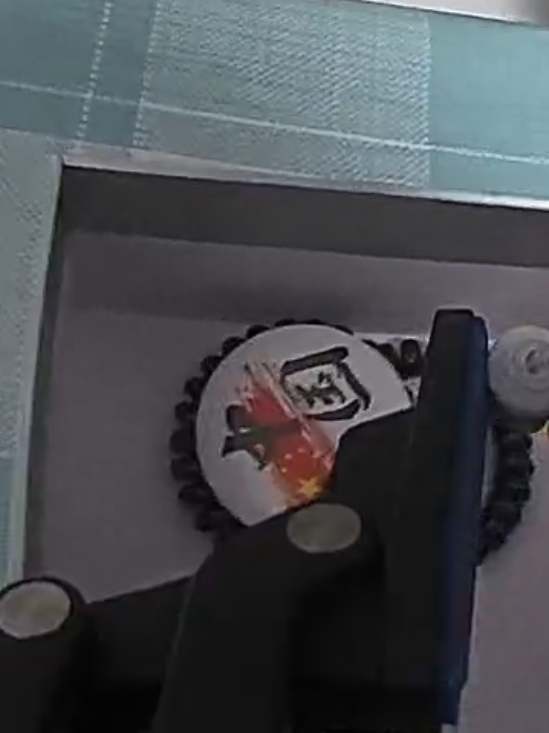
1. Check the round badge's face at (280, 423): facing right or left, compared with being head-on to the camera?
Left.
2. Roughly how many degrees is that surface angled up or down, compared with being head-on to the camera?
Up by 10 deg.
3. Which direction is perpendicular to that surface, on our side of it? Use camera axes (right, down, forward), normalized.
(-0.16, -0.24, -0.96)
